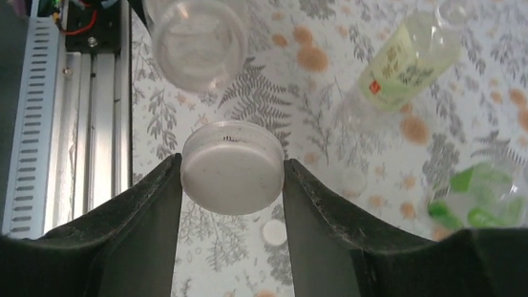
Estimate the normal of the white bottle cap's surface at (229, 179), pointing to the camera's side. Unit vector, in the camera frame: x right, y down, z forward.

(0.05, 0.62, -0.79)

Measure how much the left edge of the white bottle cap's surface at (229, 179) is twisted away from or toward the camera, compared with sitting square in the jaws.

0°

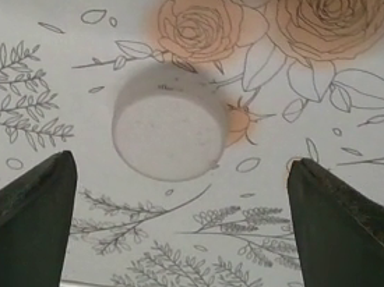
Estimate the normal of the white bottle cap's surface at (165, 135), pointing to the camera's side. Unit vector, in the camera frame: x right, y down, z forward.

(-0.16, 0.55, -0.82)

